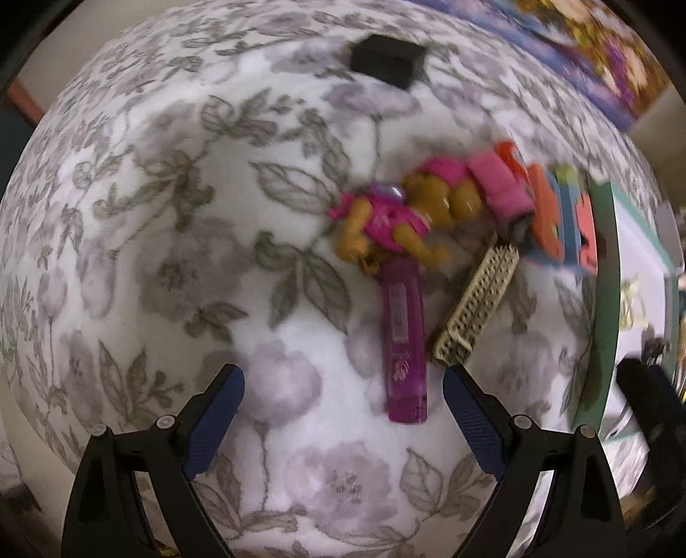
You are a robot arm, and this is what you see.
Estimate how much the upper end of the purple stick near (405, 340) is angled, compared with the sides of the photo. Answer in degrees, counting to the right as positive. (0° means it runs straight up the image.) -4
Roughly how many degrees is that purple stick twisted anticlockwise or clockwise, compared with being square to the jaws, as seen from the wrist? 5° anticlockwise
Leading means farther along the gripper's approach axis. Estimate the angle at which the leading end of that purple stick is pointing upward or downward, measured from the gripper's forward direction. 69° upward
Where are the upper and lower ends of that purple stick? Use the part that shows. (397, 256) and (408, 424)
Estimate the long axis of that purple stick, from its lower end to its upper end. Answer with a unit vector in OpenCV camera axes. (-0.07, -0.98, 0.16)
